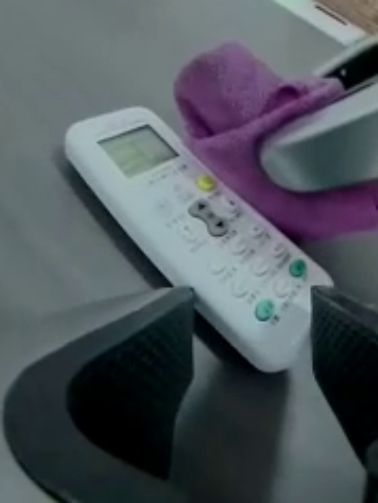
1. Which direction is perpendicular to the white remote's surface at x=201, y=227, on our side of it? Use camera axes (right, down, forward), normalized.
x=0.20, y=-0.37, z=-0.91
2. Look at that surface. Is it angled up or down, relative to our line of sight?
up
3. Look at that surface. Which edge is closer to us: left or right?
the left edge
